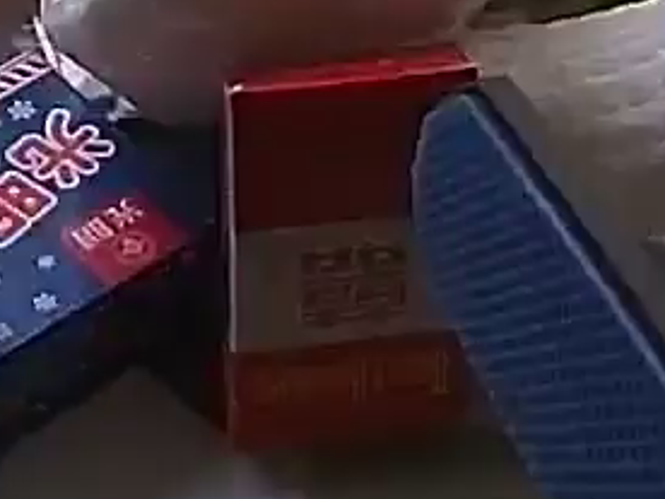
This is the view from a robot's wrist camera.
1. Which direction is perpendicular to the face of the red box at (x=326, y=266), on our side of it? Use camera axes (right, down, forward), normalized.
x=0.15, y=0.38, z=-0.91
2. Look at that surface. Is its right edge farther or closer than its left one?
farther
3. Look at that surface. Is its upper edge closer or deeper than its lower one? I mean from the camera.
closer
